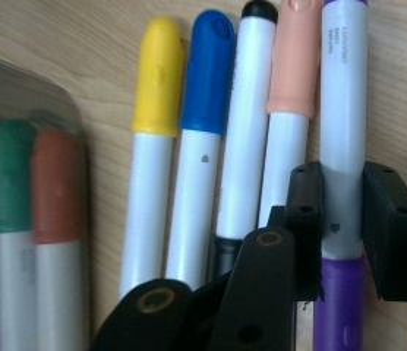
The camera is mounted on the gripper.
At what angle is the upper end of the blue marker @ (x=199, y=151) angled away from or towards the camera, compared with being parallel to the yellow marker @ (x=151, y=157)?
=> 0 degrees
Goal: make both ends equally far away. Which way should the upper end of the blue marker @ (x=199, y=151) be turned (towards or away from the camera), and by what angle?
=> 0 degrees
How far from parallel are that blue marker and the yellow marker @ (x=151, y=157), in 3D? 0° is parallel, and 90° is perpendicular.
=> 1 degree
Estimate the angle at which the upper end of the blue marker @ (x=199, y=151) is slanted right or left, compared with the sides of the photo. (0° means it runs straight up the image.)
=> Right by 6 degrees
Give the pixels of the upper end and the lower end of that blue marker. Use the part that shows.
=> (x=215, y=10) and (x=185, y=288)
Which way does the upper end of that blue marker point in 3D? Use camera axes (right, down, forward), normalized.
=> x=0.10, y=-0.99, z=-0.07
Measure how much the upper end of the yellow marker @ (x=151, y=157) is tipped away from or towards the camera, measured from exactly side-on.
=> Towards by 3 degrees
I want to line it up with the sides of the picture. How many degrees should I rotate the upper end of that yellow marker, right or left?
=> Turn it left by 6 degrees
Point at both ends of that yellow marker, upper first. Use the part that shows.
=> (x=167, y=19) and (x=136, y=295)
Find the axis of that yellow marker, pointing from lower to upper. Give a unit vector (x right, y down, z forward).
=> x=0.11, y=-0.99, z=-0.08
